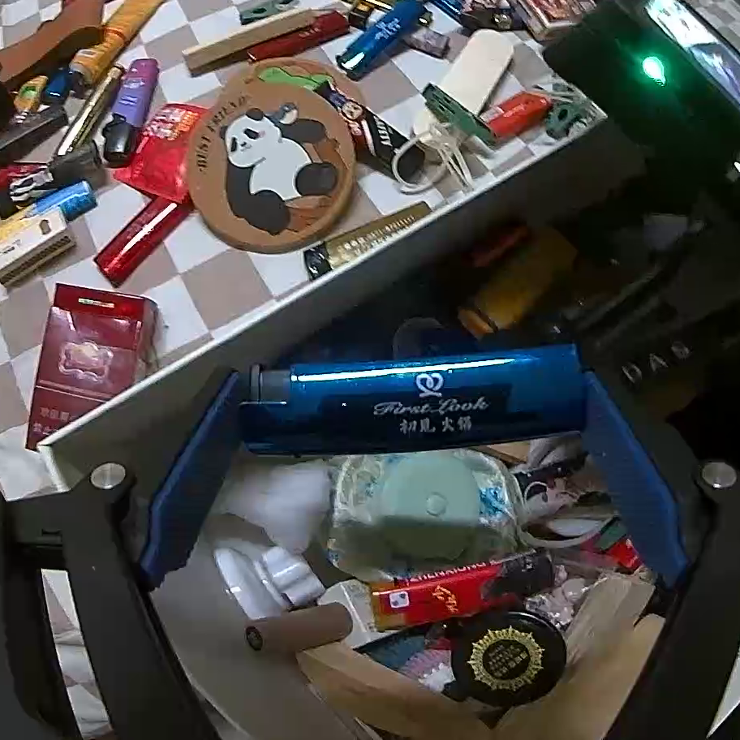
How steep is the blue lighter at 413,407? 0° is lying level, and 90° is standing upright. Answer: 12 degrees
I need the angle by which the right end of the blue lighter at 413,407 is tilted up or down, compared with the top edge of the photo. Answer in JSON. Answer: {"direction": "up", "degrees": 6}
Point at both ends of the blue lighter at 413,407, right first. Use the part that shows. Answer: 585,382 and 240,417
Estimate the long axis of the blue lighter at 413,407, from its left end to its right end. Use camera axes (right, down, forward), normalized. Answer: [0.99, -0.09, -0.09]
